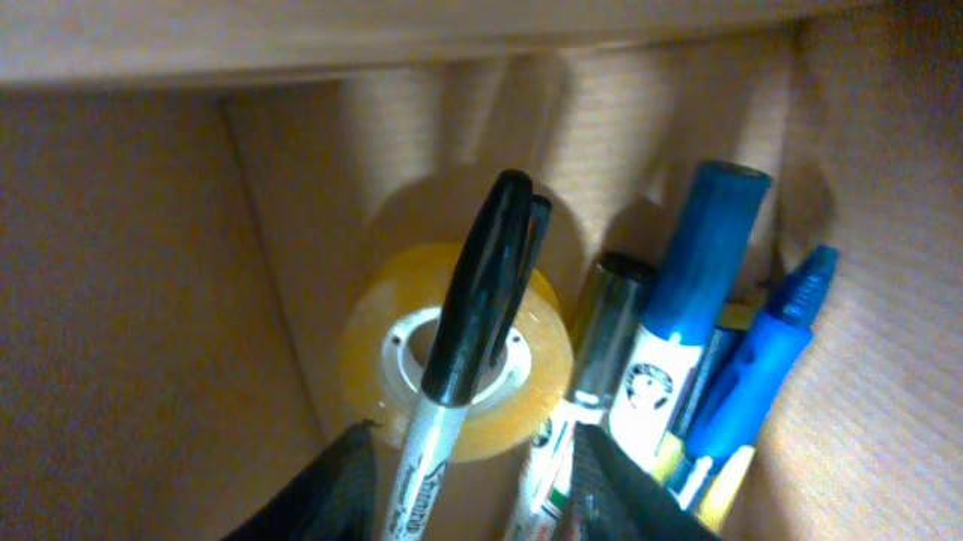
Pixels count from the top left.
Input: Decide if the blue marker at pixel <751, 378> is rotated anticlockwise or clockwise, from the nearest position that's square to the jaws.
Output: Clockwise.
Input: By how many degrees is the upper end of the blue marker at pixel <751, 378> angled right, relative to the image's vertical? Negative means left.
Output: 31
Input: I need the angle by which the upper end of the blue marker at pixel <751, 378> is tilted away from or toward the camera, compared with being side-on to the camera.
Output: Toward the camera by 21°.
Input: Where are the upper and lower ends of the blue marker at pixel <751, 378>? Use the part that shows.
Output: <830, 248> and <675, 503>
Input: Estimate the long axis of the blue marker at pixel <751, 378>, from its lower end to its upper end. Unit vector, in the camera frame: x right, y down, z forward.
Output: [0.30, -0.89, -0.35]
